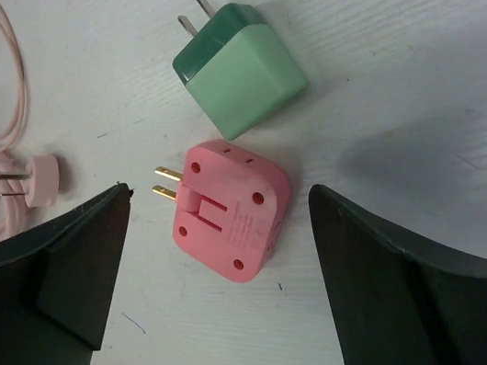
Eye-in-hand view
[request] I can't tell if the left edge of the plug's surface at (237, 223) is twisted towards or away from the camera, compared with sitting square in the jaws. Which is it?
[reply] away from the camera
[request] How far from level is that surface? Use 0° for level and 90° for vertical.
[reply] 2°
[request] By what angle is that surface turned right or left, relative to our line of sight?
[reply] 32° left
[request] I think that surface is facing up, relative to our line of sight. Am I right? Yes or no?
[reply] no
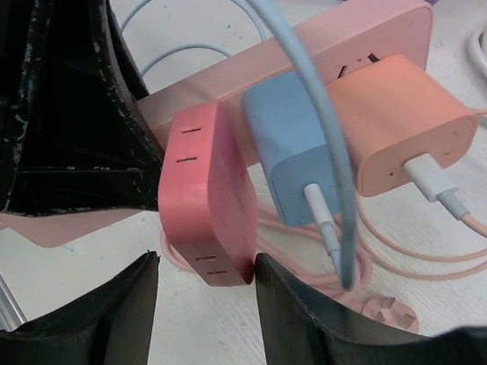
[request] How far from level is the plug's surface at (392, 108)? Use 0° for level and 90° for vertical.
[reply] 23°
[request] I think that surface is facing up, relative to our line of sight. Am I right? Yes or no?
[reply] yes
